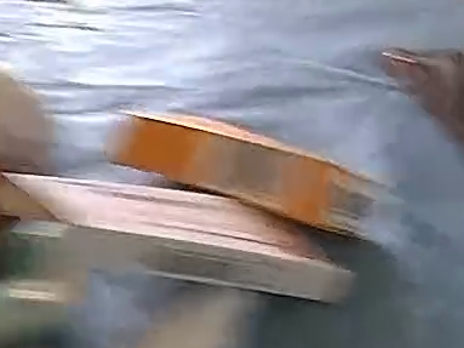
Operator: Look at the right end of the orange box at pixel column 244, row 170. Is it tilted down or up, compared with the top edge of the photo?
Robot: Down
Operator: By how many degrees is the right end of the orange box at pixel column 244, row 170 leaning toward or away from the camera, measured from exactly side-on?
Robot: Toward by 29°
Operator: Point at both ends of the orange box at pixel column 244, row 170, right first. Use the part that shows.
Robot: column 371, row 218 and column 115, row 129
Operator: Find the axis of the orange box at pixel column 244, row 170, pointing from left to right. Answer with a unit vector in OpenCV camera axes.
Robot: x=0.83, y=0.27, z=-0.49
